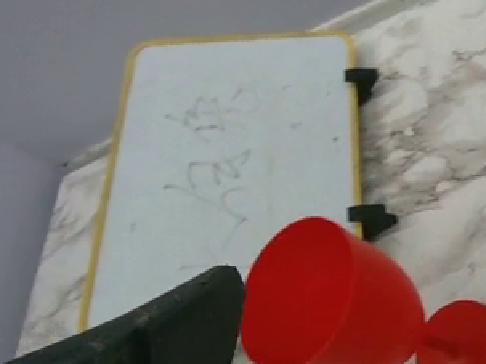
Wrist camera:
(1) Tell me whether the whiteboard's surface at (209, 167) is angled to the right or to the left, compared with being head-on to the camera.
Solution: Left
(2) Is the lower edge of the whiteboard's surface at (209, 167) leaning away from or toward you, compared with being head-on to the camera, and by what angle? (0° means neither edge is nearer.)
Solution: Toward by 34 degrees
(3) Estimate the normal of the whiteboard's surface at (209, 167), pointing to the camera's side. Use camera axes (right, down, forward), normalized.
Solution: [-0.22, -0.52, -0.82]
